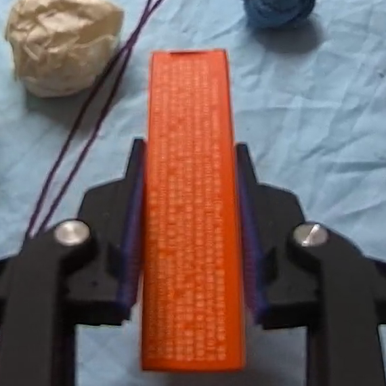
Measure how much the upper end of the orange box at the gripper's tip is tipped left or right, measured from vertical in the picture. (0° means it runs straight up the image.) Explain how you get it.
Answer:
Ends: upper <188, 51>; lower <194, 372>
Result: 1° left
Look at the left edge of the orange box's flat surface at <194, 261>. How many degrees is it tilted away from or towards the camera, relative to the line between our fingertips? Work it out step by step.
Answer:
Normal (right, down, forward): x=-0.03, y=-0.27, z=-0.96
Line between the fingertips: x=1.00, y=0.00, z=0.02
Result: 3° away
